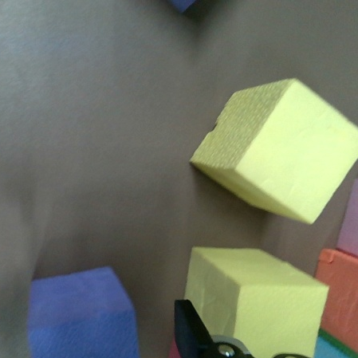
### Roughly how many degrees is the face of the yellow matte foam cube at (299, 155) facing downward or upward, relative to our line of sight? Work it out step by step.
Normal (right, down, forward): [0.39, 0.10, -0.92]
Result: 3° down

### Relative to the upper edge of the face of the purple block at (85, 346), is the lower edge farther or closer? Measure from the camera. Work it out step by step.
Normal (right, down, forward): [0.43, 0.10, -0.90]
Result: Farther

